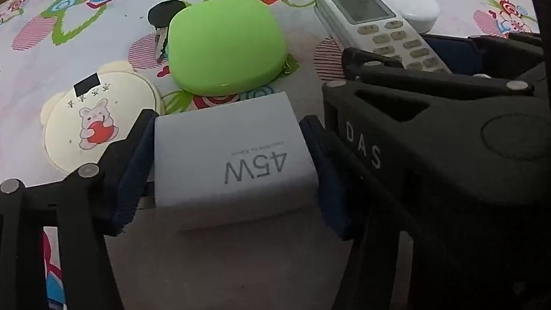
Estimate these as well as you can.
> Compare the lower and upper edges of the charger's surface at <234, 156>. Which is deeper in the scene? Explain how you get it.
Normal (right, down, forward): x=-0.01, y=-0.47, z=-0.88
Result: The upper edge
